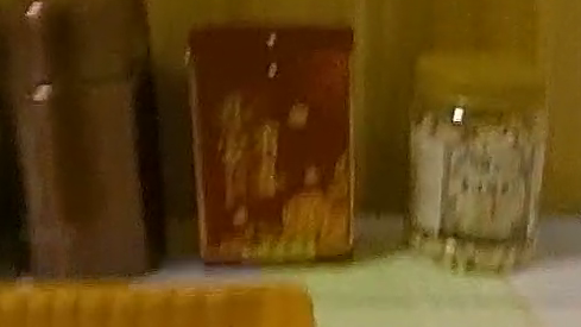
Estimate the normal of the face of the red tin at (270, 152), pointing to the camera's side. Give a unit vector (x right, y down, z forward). (0.14, 0.29, -0.95)
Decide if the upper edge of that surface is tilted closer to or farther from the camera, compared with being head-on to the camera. closer to the camera
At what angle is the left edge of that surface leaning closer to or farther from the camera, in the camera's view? closer to the camera by 7°
